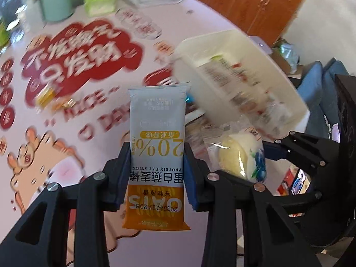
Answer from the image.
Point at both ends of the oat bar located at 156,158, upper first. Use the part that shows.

154,83 and 157,232

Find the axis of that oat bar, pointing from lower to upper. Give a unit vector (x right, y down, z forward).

[-0.06, -0.99, 0.16]

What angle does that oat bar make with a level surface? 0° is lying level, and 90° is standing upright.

10 degrees

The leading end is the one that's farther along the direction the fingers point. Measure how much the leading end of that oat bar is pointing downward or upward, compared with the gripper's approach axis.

55 degrees upward

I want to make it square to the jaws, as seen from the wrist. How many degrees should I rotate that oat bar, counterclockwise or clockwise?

turn it 2 degrees clockwise

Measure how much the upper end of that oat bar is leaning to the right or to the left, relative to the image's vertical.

1 degree to the left

